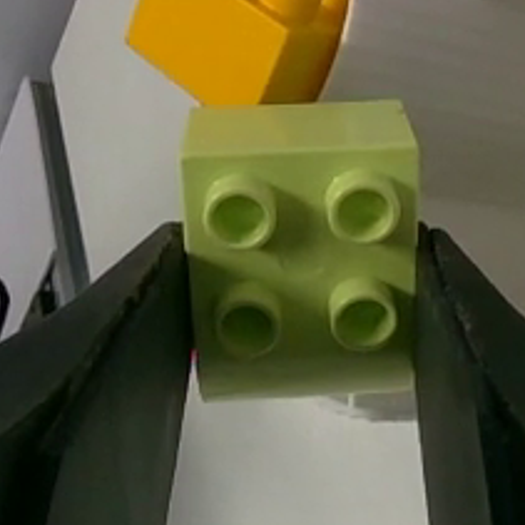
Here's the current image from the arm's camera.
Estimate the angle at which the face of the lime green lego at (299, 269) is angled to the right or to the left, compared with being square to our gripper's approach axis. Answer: 2° right
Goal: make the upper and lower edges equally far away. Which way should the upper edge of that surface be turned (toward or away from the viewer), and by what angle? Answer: turn it 26° away from the viewer
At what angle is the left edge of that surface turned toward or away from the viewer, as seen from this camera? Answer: 2° away
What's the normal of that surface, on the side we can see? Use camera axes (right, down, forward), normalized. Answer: x=-0.06, y=0.43, z=-0.90
